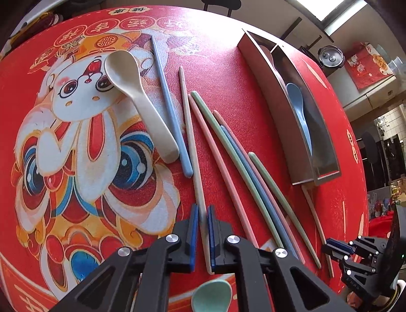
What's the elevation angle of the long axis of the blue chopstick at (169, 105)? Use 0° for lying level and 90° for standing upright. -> 1 degree
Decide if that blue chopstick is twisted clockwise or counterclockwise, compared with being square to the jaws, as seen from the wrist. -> CCW
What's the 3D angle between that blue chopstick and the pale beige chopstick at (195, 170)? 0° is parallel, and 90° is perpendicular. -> 9 degrees
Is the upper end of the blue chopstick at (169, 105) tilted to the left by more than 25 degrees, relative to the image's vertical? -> No
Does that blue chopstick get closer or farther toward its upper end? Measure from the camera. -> Farther
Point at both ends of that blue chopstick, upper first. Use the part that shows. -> (151, 35) and (190, 177)
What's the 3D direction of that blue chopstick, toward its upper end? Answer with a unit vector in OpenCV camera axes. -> (-0.30, -0.92, 0.24)
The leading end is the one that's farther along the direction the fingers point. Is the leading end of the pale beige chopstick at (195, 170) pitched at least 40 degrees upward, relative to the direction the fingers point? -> Yes
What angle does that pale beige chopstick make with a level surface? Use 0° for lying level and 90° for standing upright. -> 1 degree
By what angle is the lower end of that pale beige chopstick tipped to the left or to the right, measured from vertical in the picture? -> 8 degrees right
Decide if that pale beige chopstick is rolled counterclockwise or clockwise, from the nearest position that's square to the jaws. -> CCW
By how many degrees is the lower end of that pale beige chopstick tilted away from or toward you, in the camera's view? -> 21 degrees toward
